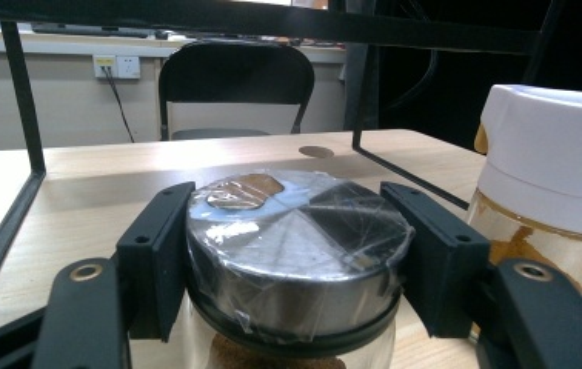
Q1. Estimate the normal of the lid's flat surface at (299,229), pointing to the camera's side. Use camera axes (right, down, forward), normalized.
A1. (0.08, -0.91, -0.41)

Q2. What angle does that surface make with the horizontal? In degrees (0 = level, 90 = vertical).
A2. 2°

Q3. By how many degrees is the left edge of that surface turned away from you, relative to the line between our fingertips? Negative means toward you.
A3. -2

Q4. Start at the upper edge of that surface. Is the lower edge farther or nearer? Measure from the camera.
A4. nearer

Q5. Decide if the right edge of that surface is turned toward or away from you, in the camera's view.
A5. away from me

